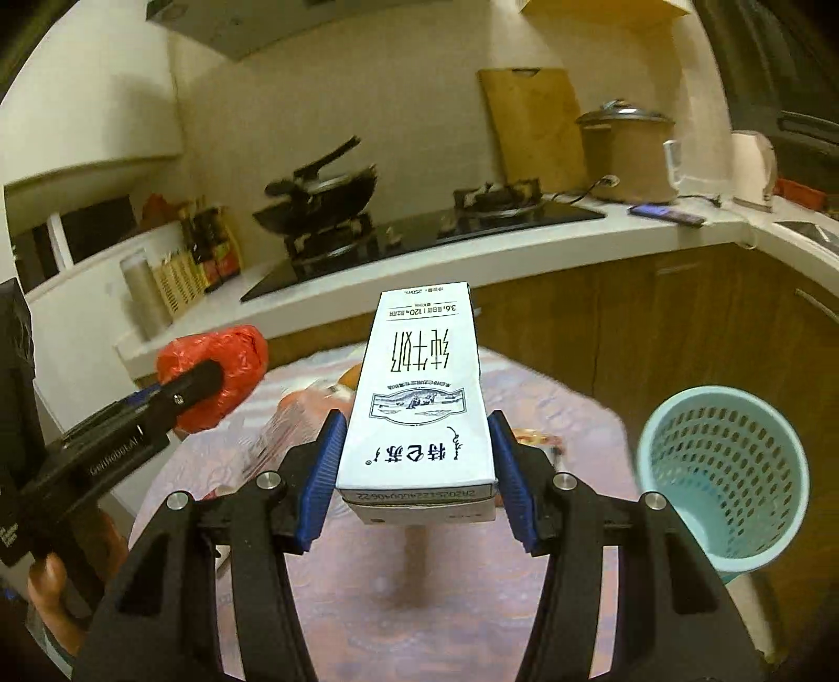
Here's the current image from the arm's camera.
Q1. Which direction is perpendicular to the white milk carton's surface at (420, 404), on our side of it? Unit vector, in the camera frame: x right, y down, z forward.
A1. x=-0.12, y=-0.77, z=-0.63

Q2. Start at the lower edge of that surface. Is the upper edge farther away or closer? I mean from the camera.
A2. Farther away

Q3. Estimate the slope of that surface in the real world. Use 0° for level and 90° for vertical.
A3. 9 degrees

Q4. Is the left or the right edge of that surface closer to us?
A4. The right edge

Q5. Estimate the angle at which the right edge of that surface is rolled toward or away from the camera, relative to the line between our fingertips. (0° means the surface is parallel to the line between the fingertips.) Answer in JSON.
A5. {"direction": "toward", "degrees": 7}

